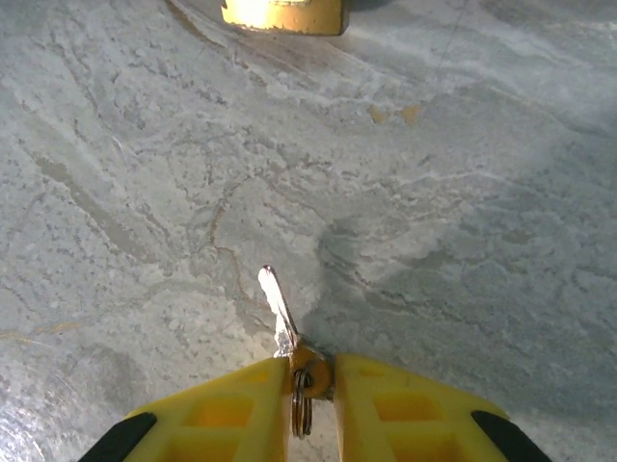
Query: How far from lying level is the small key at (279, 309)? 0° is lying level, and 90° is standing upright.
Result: 3°
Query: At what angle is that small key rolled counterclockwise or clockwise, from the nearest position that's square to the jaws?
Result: counterclockwise by 20°
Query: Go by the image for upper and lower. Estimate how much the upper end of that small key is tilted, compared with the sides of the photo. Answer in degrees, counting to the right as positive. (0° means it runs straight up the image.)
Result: -19
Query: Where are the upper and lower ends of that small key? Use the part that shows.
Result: (264, 265) and (294, 354)
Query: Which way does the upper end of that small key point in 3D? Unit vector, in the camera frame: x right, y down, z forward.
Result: (-0.33, -0.94, 0.08)
